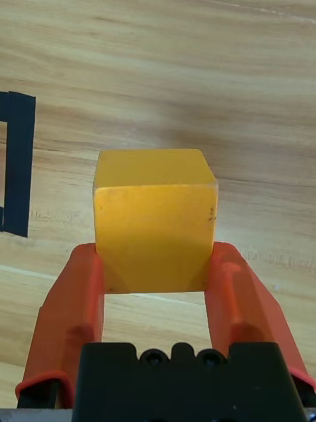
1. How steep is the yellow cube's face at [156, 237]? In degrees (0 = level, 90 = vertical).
14 degrees.
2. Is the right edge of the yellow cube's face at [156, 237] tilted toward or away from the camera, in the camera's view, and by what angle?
Away by 2 degrees.
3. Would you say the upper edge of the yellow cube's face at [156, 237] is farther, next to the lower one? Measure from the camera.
No.
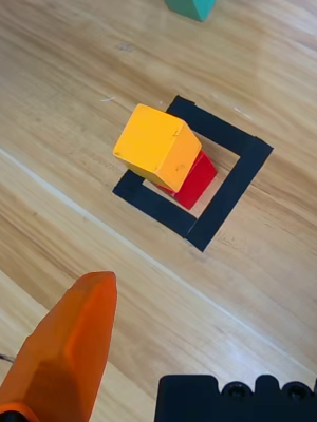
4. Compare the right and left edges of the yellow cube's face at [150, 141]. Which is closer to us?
Right.
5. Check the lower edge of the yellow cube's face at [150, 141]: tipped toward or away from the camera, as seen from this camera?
Toward.
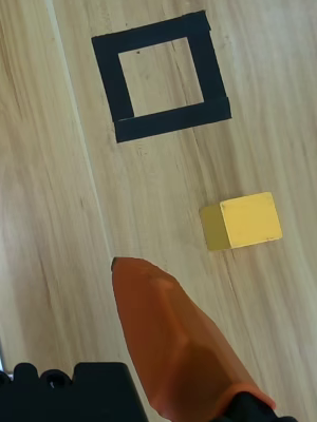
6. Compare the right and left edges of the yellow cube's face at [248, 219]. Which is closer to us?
Left.
